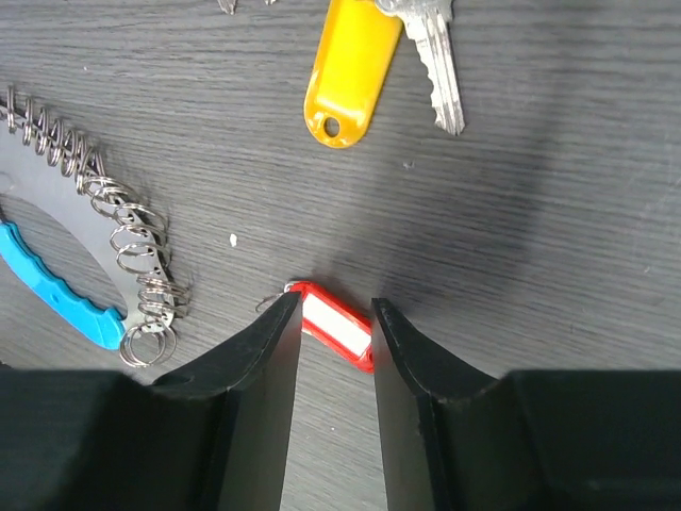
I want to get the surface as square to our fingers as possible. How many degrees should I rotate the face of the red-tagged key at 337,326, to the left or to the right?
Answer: turn it 26 degrees right
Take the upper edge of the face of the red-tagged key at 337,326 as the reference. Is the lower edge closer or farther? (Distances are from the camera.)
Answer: farther
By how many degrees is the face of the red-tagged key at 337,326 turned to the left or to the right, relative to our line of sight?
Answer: 27 degrees left
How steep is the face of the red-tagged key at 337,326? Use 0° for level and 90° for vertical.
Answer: 6 degrees
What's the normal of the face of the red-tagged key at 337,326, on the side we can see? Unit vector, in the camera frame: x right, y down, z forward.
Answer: [-0.40, 0.31, -0.86]
